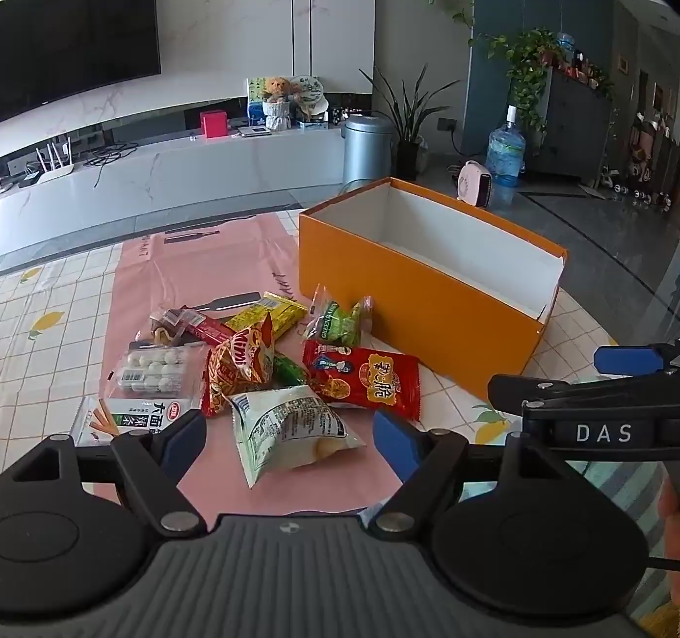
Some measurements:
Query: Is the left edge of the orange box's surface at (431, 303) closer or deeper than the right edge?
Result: Deeper
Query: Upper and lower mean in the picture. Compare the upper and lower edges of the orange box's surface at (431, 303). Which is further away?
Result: Lower
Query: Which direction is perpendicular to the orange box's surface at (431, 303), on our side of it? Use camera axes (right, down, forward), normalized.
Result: x=-0.61, y=0.47, z=-0.64
